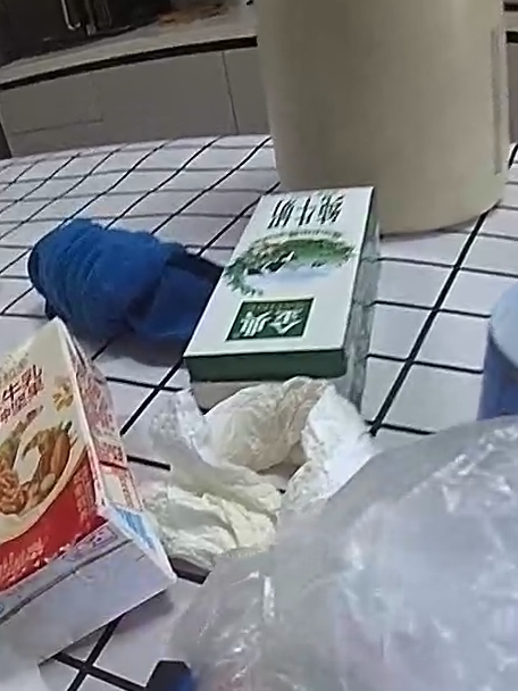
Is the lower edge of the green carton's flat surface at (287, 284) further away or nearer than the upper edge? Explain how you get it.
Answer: Normal (right, down, forward): x=-0.19, y=-0.80, z=-0.56
Result: nearer
